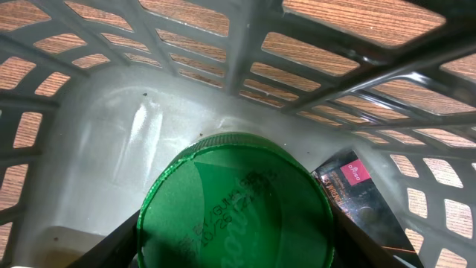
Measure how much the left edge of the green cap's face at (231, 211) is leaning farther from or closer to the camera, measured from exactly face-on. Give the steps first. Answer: Normal (right, down, forward): [0.03, 0.01, -1.00]
Result: 0 degrees
